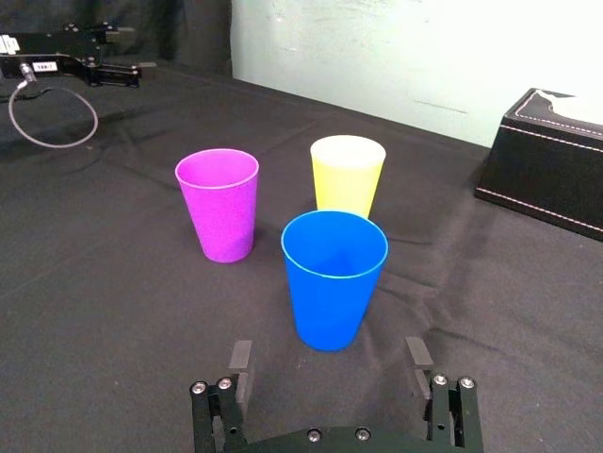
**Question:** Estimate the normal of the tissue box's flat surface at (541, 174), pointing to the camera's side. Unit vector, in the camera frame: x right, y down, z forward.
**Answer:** x=-0.62, y=0.48, z=-0.62

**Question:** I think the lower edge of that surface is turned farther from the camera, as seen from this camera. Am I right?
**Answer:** yes

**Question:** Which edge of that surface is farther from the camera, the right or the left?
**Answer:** left

